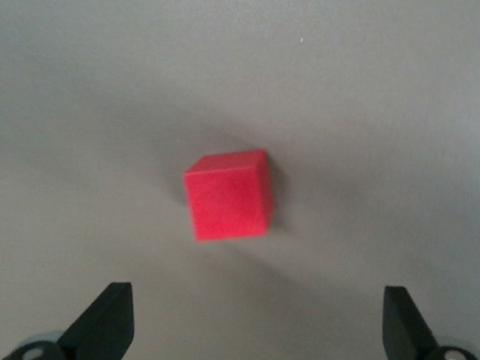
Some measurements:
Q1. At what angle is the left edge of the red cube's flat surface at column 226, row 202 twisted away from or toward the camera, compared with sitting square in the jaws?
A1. Away from the camera by 3 degrees.

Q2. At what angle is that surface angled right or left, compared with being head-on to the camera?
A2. Left by 11 degrees.

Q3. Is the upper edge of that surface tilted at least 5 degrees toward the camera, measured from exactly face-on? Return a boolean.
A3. True

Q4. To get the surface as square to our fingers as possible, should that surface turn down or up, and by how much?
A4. Turn it up by 9 degrees.

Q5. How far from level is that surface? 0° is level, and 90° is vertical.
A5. 5 degrees.

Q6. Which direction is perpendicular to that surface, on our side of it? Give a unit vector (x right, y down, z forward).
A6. [-0.15, 0.31, -0.94]

